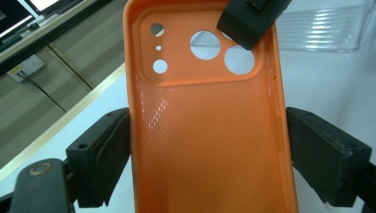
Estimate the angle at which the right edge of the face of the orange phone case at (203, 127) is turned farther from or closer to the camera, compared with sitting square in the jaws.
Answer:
2 degrees farther from the camera.
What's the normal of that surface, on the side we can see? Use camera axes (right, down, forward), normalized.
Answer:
[0.03, -0.12, -0.99]
